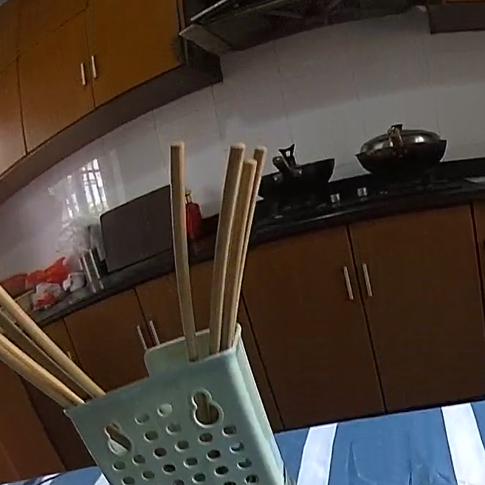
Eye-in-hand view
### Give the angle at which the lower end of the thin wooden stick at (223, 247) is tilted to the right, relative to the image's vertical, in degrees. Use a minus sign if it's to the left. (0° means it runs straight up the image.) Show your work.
Ends: lower (214, 353); upper (239, 143)
Result: -7

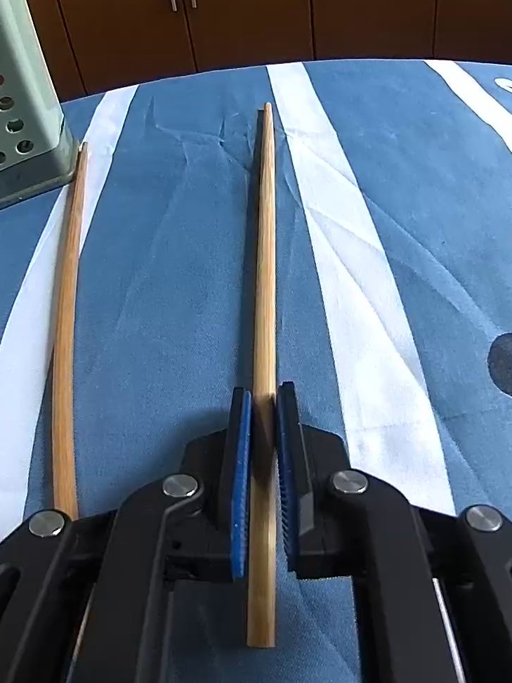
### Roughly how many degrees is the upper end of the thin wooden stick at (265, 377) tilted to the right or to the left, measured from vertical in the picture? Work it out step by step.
Ends: upper (268, 103); lower (261, 647)
Result: 1° right

